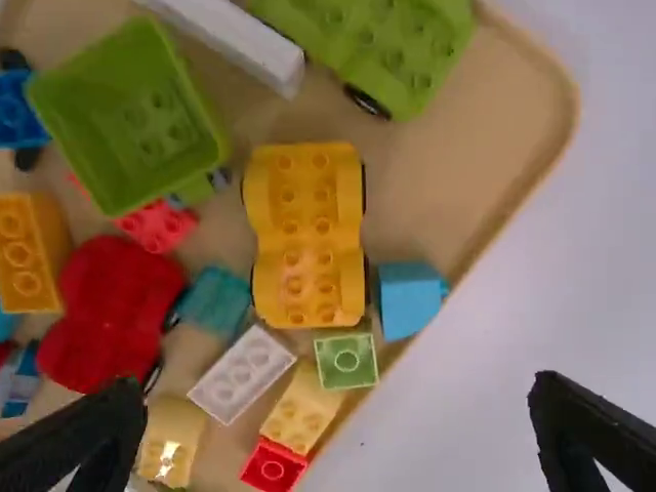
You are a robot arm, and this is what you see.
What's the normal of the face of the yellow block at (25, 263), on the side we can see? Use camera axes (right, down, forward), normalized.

(-0.05, 0.21, -0.98)

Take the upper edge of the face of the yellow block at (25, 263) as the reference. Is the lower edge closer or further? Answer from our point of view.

further

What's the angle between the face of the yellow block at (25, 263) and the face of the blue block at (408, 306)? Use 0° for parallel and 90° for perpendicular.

1 degree

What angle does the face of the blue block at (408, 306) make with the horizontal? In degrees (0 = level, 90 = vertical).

0 degrees

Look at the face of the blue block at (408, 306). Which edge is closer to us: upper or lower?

the upper edge

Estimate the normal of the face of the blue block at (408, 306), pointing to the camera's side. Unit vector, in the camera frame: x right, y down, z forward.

(-0.05, 0.23, -0.97)

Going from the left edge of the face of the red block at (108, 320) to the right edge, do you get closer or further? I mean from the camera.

closer

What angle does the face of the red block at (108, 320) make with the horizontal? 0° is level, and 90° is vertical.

4 degrees

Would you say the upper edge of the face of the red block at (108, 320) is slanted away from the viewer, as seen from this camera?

no

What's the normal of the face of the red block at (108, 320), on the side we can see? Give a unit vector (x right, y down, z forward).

(-0.08, 0.18, -0.98)

